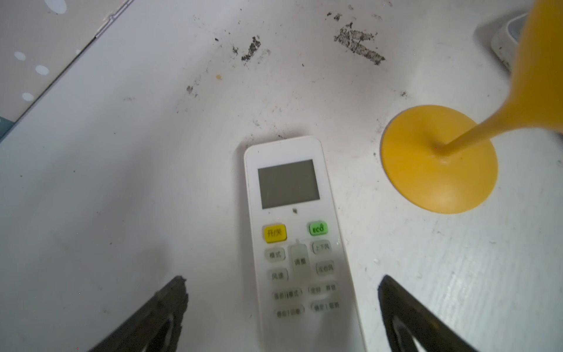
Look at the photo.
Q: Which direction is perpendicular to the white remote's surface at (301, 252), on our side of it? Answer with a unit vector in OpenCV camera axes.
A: x=-0.07, y=-0.25, z=-0.97
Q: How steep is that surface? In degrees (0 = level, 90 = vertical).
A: 1 degree
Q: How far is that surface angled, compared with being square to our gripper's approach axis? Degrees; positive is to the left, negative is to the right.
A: 6
